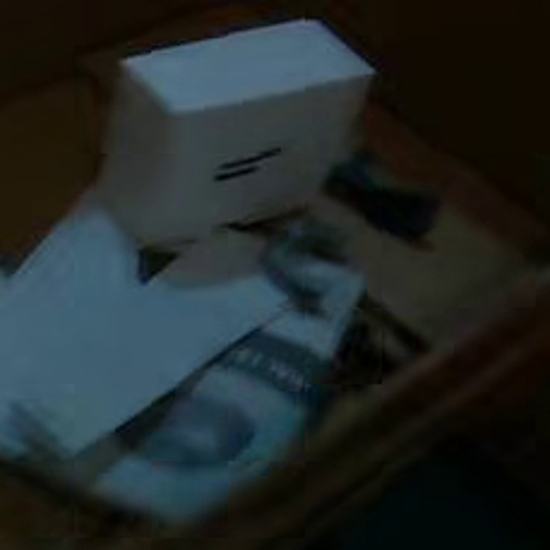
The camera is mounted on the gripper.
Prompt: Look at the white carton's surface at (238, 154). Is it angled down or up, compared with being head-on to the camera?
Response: Down

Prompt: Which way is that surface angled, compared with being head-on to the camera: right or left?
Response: Right

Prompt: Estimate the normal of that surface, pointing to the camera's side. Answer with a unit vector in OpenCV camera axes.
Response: x=0.59, y=0.60, z=-0.54

